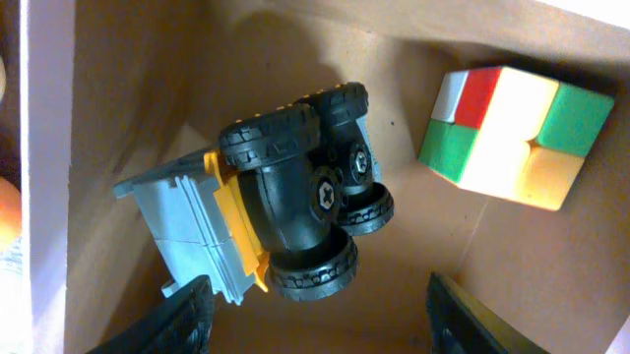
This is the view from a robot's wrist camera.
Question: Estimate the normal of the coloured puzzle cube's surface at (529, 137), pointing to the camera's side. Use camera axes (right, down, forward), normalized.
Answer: [0.01, 0.28, -0.96]

